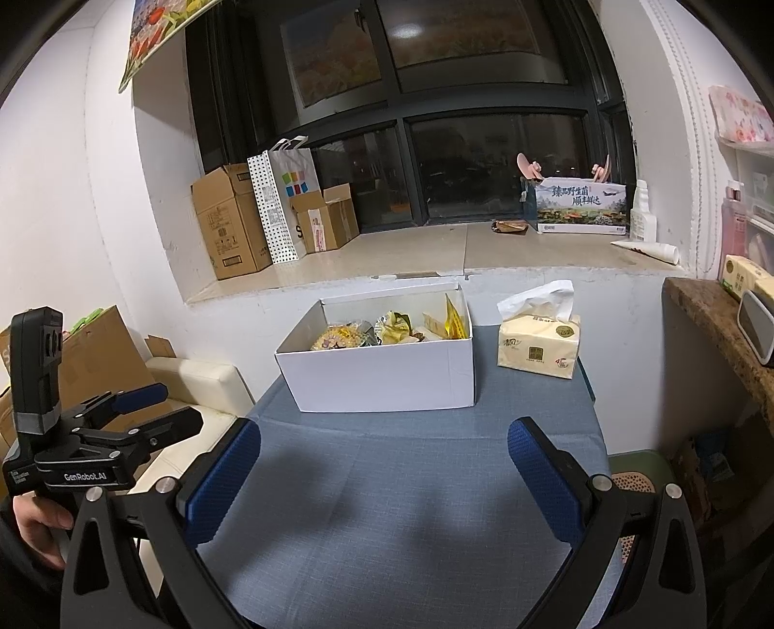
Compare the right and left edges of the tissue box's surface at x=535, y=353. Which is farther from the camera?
left
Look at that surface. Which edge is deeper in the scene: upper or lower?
lower
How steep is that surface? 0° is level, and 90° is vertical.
90 degrees
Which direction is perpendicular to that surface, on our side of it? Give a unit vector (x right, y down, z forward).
x=-0.56, y=0.45, z=-0.70
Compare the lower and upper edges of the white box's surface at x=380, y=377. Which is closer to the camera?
upper
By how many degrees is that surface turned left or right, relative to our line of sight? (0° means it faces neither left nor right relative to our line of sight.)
11 degrees left
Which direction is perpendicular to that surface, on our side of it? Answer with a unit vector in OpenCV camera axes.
x=-0.14, y=0.45, z=-0.88
